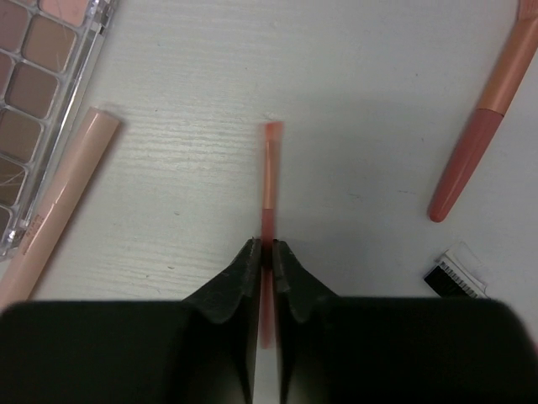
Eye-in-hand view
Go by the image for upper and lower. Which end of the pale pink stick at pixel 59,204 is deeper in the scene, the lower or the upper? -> the lower end
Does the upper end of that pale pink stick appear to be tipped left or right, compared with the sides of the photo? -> right
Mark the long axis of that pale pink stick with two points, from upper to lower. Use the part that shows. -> 107,111 and 4,310
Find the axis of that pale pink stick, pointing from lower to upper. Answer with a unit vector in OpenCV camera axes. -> x=0.51, y=-0.85, z=-0.11
